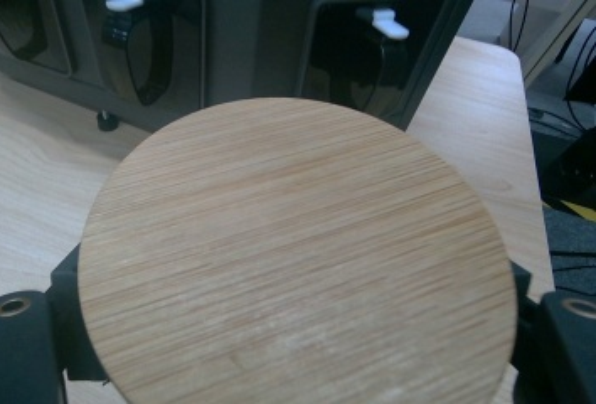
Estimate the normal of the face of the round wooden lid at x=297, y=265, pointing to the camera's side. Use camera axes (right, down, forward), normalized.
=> [0.15, -0.57, -0.81]
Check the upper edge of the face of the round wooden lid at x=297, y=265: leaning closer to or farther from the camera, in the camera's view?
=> farther
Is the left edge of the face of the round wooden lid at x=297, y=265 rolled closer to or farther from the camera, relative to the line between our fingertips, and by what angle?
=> 1 degree closer
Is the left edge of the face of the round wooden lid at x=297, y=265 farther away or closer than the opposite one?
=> closer
